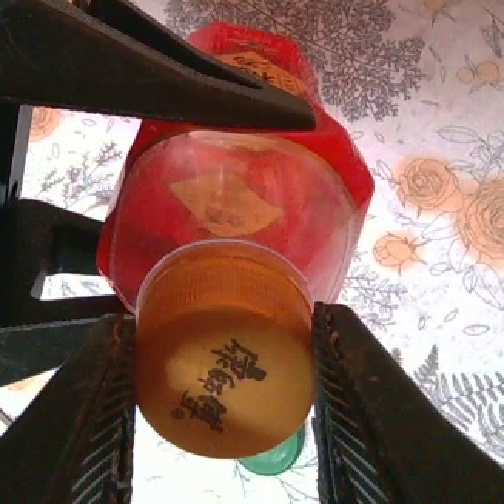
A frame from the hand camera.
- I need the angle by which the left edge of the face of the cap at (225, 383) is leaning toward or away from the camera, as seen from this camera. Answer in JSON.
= {"direction": "toward", "degrees": 2}
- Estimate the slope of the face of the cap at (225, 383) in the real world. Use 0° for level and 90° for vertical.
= 24°
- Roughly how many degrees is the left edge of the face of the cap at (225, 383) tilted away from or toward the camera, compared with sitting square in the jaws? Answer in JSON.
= {"direction": "toward", "degrees": 1}
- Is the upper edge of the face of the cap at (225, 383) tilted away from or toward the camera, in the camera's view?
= toward
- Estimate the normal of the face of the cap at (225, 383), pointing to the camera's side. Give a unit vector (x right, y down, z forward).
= x=0.07, y=0.38, z=-0.92
